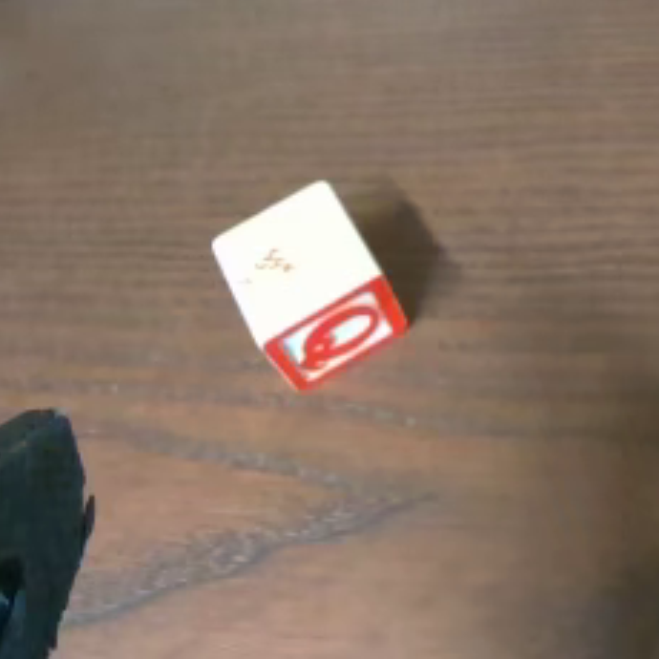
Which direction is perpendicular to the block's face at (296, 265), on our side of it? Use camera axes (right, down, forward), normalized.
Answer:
(-0.27, -0.41, -0.87)
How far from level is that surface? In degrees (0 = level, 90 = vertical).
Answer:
1°
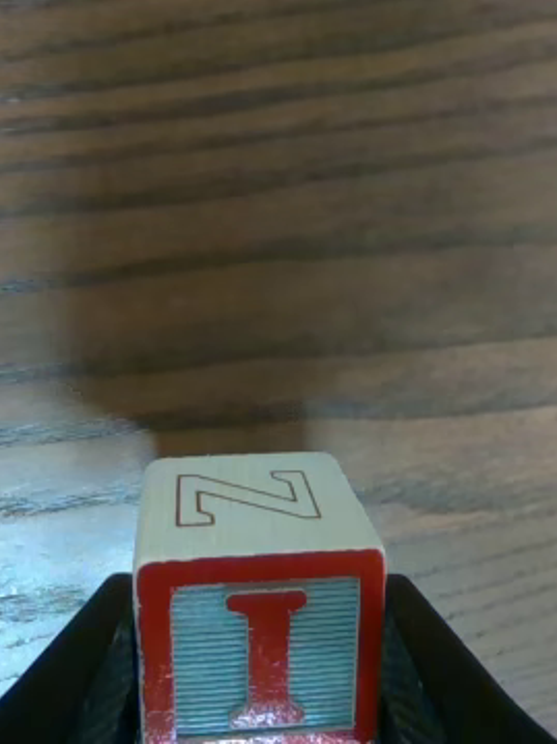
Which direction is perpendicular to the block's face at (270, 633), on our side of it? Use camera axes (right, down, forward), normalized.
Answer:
(0.16, 0.20, -0.97)
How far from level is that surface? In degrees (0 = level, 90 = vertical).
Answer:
1°
